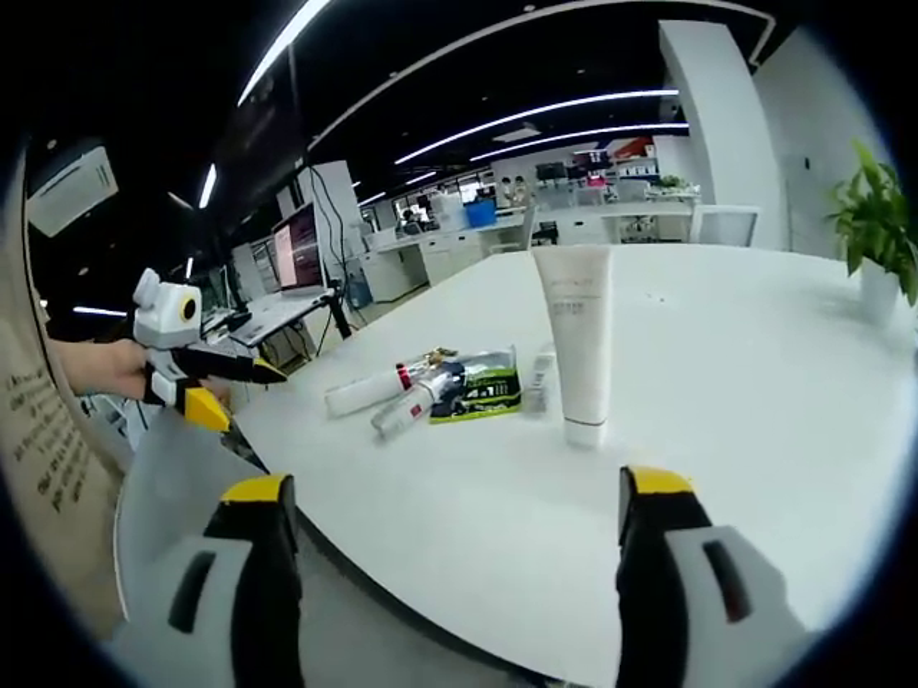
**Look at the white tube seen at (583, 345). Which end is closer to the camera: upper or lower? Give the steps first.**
Ends: upper (573, 243); lower (583, 448)
Axis, lower to upper (right, down, forward): [-0.21, -0.91, -0.36]
Result: The upper end

